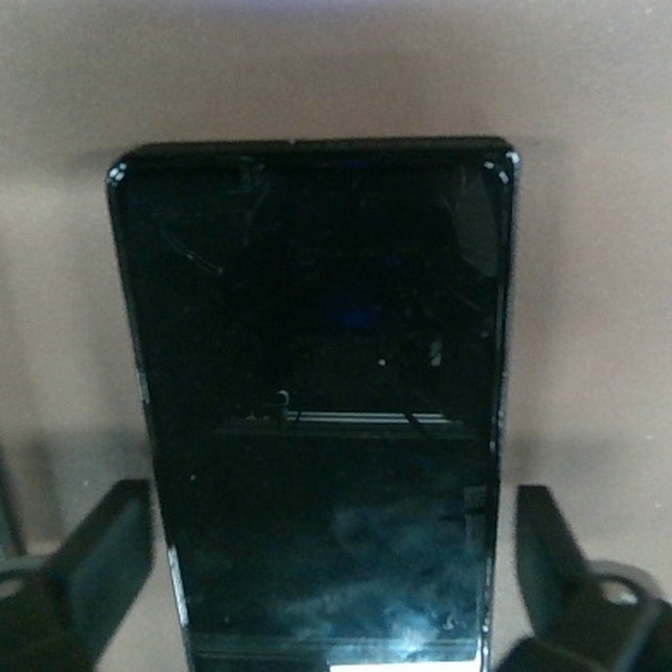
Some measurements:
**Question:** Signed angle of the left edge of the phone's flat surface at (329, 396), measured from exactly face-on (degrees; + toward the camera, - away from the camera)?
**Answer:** -4

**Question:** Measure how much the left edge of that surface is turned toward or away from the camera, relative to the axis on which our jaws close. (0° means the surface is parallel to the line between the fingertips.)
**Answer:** 0°

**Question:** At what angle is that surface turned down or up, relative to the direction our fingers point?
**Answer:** 14° down

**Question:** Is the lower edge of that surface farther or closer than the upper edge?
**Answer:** Farther

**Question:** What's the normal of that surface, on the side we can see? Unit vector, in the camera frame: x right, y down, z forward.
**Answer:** x=-0.05, y=0.46, z=-0.89

